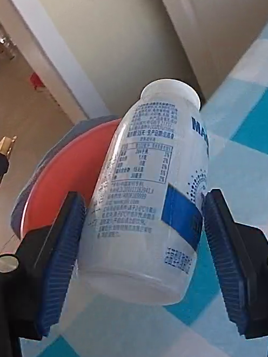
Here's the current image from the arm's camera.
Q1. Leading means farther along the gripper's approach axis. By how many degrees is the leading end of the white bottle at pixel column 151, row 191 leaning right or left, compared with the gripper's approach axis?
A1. 14 deg right

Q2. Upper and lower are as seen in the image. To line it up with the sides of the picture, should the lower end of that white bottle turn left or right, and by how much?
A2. Turn it 14 deg right

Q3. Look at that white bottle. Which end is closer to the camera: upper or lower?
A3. The lower end

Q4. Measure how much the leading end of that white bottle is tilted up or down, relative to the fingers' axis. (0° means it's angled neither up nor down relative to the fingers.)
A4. 31 deg up

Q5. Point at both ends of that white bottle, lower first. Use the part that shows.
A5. column 123, row 300 and column 177, row 80

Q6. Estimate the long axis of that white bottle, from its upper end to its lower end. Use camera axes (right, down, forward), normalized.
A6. (-0.24, 0.81, -0.53)

